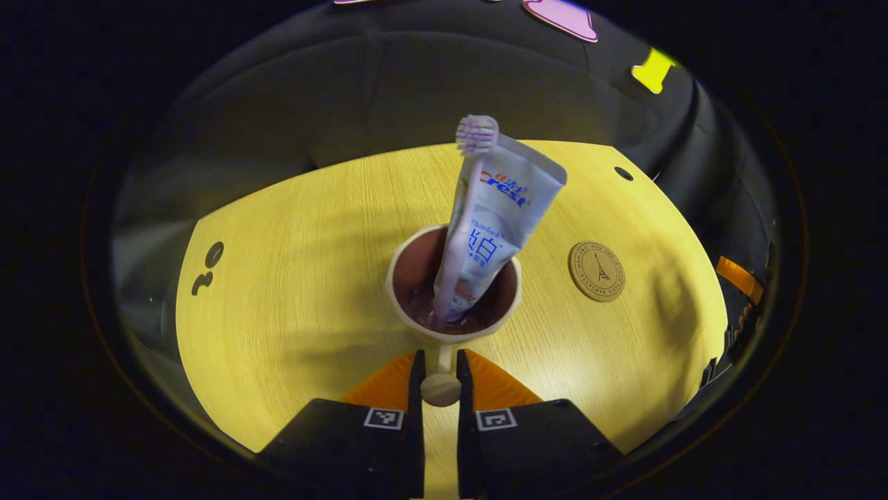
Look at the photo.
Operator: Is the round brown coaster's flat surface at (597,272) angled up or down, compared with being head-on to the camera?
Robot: Up.
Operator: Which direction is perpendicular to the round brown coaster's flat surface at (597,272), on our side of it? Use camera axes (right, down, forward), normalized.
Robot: (0.05, -0.49, -0.87)
